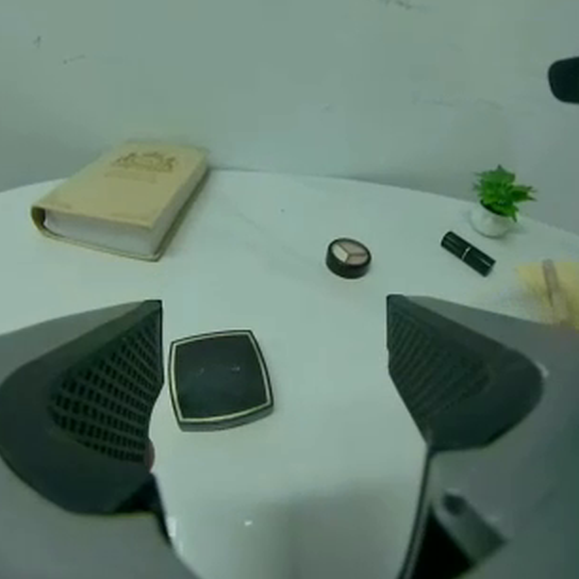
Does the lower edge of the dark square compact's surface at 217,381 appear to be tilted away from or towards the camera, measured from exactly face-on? Towards the camera
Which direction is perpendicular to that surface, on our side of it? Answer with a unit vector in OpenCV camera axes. x=0.14, y=-0.63, z=-0.76
